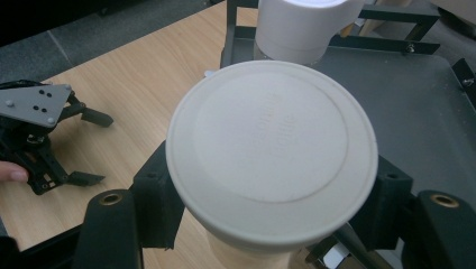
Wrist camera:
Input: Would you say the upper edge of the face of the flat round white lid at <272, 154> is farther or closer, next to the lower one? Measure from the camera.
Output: farther
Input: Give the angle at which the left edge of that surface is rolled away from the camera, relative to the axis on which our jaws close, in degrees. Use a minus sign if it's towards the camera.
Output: 1
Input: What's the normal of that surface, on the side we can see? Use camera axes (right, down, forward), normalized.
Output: [0.00, -0.51, -0.86]
